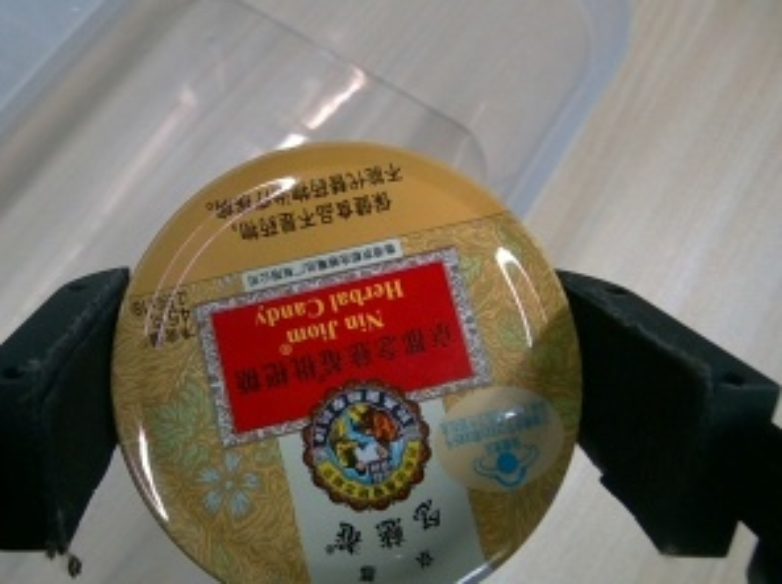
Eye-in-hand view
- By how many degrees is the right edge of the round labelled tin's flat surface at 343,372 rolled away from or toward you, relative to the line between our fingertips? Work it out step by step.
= Normal (right, down, forward): [0.20, -0.10, -0.97]
Line between the fingertips: [0.98, 0.00, 0.18]
Result: away from me by 2°
